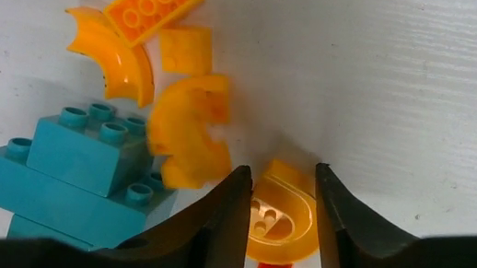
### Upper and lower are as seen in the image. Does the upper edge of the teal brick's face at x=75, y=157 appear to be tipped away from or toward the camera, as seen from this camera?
Toward.

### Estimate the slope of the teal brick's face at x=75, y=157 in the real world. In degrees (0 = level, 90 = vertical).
19 degrees.

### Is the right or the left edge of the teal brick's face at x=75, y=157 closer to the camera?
Right.

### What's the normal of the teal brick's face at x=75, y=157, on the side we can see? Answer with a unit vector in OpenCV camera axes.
x=-0.19, y=0.13, z=-0.97

